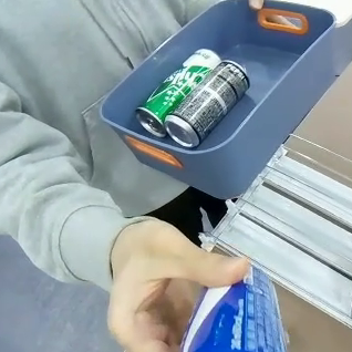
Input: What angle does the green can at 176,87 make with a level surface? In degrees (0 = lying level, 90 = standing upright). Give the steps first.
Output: Ends: upper 213,51; lower 141,125
Axis, lower to upper (right, down, forward): [0.62, -0.75, 0.23]
Up: [-0.32, -0.54, -0.78]
Result: 1°.
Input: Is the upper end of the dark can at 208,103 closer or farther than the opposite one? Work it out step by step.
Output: Ends: upper 241,67; lower 175,141
Axis, lower to upper (right, down, forward): [0.60, -0.75, 0.28]
Result: Farther.
